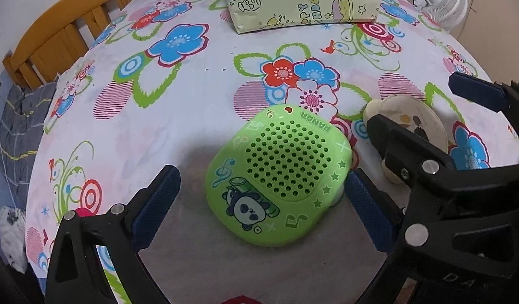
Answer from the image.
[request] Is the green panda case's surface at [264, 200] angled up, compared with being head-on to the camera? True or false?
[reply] true
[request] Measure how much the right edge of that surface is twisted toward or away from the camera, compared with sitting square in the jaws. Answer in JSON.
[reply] {"direction": "toward", "degrees": 4}
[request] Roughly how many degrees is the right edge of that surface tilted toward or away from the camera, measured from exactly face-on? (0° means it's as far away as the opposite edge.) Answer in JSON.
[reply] {"direction": "toward", "degrees": 2}
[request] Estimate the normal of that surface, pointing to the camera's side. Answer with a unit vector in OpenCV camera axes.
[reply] [-0.06, -0.44, -0.90]
